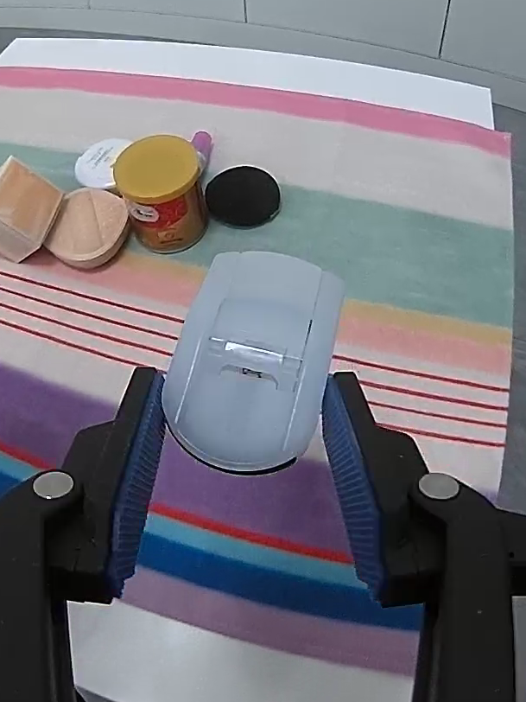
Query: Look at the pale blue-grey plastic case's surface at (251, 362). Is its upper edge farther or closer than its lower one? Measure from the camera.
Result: Farther.
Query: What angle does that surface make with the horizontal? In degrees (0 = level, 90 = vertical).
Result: 8 degrees.
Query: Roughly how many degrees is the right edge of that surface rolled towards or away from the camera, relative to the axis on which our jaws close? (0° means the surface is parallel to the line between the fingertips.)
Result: Away by 3 degrees.
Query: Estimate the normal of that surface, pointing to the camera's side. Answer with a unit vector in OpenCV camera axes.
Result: x=0.10, y=-0.37, z=-0.92
